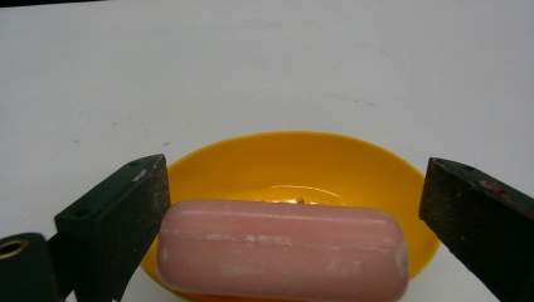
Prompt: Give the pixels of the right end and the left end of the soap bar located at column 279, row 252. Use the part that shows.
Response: column 408, row 257 and column 157, row 247

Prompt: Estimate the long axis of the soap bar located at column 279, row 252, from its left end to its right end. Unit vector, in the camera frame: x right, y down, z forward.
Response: [1.00, 0.02, -0.06]

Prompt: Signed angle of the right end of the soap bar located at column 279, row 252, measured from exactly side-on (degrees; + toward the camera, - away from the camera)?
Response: 0

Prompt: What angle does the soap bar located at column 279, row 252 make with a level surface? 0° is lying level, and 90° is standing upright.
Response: 4°.

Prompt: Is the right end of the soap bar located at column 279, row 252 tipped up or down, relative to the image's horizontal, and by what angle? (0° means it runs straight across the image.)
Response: Down by 2°.

